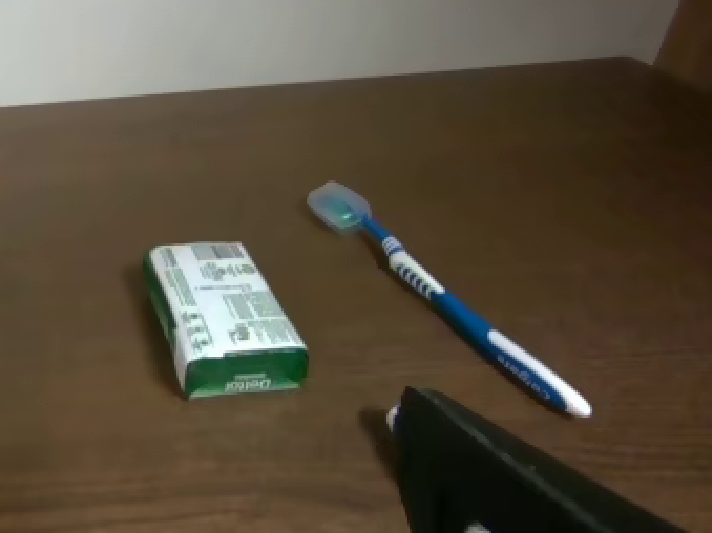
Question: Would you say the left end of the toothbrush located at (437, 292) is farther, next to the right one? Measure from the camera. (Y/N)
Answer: Y

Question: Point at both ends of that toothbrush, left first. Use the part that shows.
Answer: (319, 186) and (581, 422)

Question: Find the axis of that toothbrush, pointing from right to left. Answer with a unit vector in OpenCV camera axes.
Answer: (-0.51, -0.56, 0.65)

